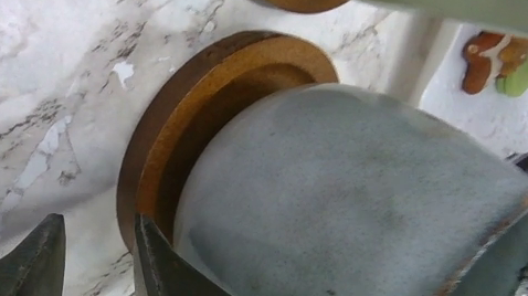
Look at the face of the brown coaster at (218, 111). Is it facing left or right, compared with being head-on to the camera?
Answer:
right
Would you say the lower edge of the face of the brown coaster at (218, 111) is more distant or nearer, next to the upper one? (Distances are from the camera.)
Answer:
more distant
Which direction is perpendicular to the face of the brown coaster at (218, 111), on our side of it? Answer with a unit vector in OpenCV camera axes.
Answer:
[0.71, 0.39, -0.59]
